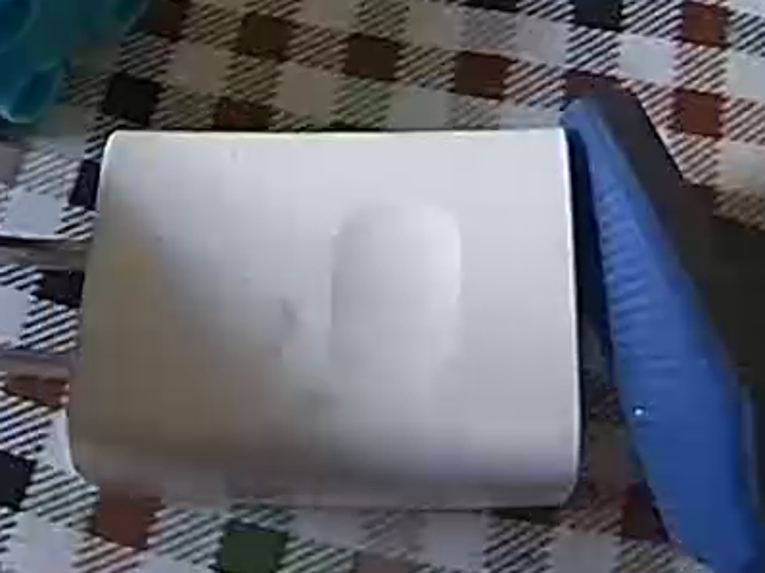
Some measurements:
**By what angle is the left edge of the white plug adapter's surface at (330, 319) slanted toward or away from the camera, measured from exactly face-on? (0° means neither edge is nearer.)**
0 degrees.

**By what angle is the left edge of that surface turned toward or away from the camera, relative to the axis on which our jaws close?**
Away by 3 degrees.

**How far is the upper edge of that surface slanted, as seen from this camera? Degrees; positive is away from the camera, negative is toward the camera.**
10

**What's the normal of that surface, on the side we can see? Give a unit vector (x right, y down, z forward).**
(0.05, -0.20, -0.98)

